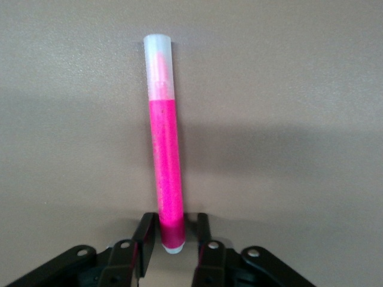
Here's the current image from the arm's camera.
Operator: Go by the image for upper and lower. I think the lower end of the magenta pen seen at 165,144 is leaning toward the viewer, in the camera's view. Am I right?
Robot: no
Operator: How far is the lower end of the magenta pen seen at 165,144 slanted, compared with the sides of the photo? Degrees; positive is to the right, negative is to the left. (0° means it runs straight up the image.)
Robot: 5
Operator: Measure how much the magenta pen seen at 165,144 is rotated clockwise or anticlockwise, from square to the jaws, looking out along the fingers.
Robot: 3 degrees anticlockwise
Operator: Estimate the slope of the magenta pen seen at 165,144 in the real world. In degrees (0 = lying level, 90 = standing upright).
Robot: 2 degrees
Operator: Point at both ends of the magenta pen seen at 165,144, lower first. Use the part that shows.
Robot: 174,253 and 156,34
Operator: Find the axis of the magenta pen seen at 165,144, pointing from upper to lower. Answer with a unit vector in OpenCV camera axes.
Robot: (0.07, 0.99, 0.12)
